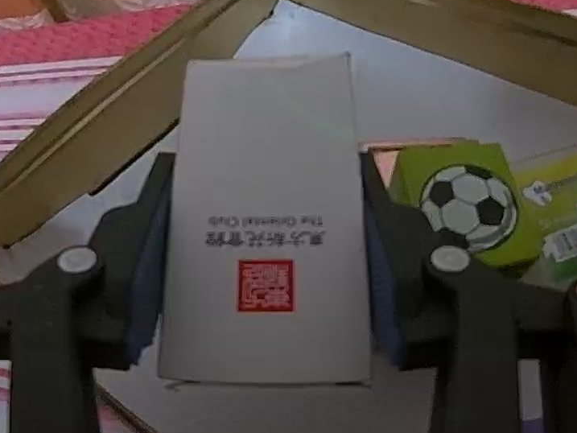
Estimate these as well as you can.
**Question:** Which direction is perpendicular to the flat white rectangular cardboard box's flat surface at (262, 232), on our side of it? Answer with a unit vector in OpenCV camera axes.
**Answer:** (-0.01, -0.30, -0.95)

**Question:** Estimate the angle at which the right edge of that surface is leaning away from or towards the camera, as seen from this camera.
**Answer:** towards the camera by 4°

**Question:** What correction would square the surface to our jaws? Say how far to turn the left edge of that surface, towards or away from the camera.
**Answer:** turn it towards the camera by 4°

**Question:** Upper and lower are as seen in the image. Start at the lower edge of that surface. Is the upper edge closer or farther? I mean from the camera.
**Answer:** farther

